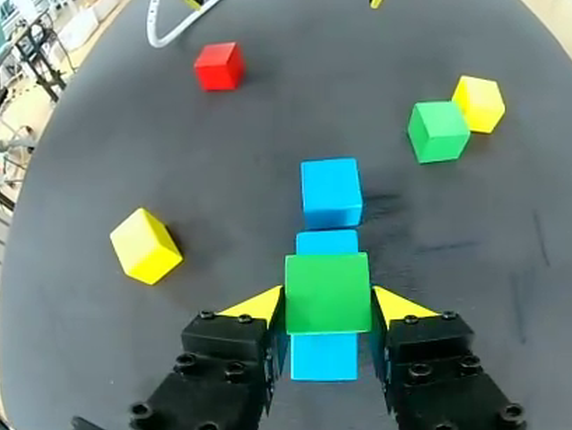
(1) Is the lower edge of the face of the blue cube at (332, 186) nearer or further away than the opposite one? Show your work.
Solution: Normal (right, down, forward): x=-0.17, y=-0.31, z=-0.93
Result: nearer
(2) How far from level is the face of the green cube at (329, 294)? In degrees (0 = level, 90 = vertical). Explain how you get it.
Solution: Normal (right, down, forward): x=-0.13, y=-0.42, z=-0.90
Up: x=-0.16, y=-0.37, z=-0.92
Result: 3°
